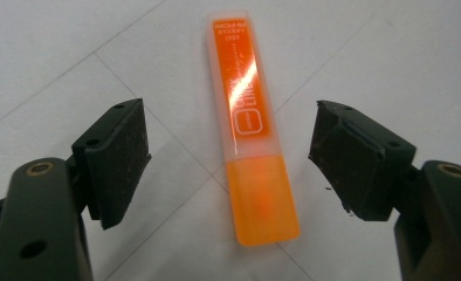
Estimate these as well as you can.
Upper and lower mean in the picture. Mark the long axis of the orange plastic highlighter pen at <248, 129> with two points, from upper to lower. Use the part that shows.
<226, 14> and <270, 243>
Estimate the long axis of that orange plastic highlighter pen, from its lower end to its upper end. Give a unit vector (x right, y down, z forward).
[-0.17, -0.96, 0.24]
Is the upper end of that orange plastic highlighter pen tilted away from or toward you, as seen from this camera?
Away
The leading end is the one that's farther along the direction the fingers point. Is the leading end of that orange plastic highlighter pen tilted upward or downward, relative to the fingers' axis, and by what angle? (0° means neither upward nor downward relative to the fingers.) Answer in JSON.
{"direction": "up", "degrees": 58}
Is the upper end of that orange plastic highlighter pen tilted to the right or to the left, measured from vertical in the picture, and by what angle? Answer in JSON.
{"direction": "left", "degrees": 11}
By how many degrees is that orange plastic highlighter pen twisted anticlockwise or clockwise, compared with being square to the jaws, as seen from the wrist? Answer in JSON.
{"direction": "anticlockwise", "degrees": 10}
